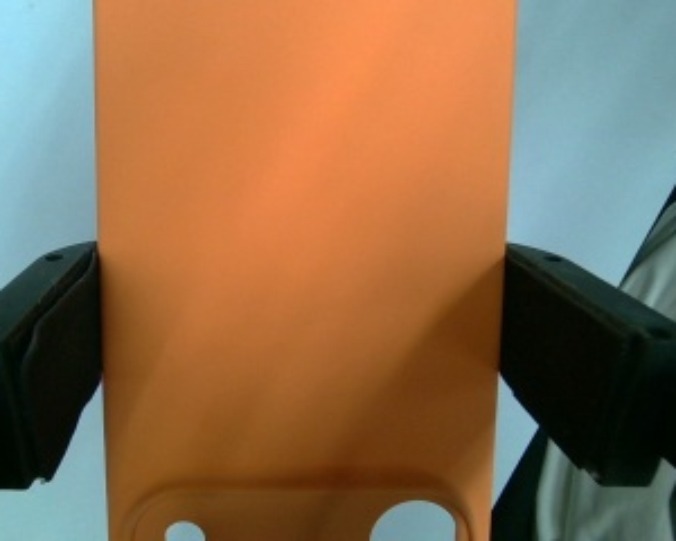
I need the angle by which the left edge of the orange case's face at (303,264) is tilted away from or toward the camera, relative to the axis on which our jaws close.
2° toward
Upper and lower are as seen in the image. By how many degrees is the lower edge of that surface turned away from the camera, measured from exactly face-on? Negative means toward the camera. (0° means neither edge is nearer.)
5
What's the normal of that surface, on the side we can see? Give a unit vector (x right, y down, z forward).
(0.17, 0.09, -0.98)
